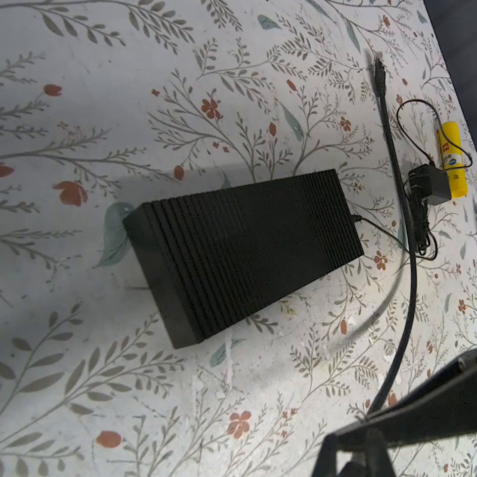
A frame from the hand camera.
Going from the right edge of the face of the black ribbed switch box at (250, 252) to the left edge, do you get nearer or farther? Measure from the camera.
Nearer.
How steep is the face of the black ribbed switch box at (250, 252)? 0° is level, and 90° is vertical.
0 degrees.
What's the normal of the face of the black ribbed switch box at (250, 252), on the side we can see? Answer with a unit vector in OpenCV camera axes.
(0.49, -0.25, -0.84)
